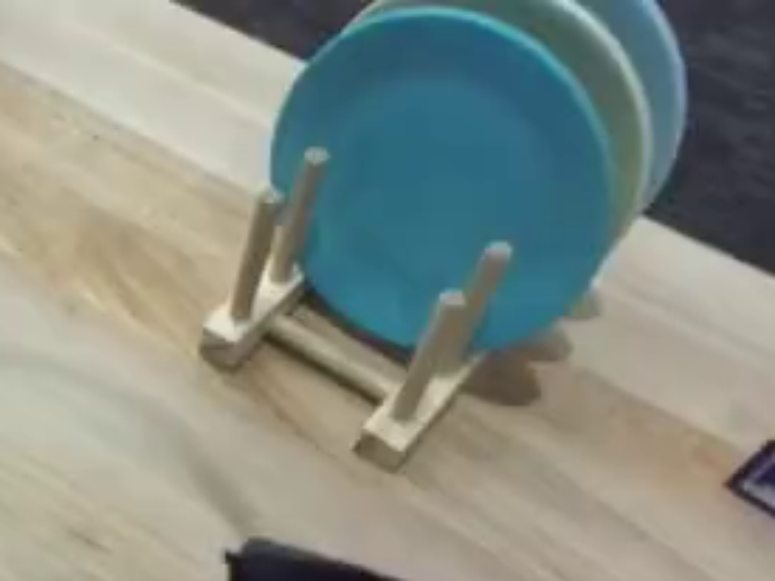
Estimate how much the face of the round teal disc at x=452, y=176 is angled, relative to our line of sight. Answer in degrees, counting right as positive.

-28

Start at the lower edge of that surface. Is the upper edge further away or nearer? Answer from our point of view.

Nearer

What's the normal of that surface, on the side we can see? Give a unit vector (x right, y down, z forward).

[-0.49, 0.41, -0.77]

